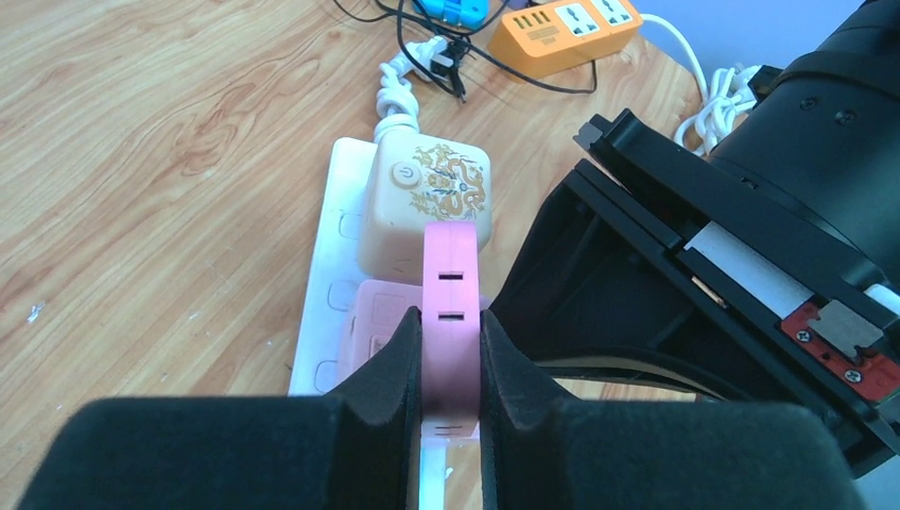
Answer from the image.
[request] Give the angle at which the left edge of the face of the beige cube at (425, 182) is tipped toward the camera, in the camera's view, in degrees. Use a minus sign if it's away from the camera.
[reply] 17
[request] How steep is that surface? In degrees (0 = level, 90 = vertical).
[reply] 2°
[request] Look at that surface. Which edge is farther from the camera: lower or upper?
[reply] upper
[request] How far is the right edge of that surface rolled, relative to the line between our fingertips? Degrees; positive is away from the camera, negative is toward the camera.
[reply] 18
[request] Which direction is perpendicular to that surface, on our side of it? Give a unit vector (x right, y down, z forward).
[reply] x=0.30, y=-0.39, z=-0.87
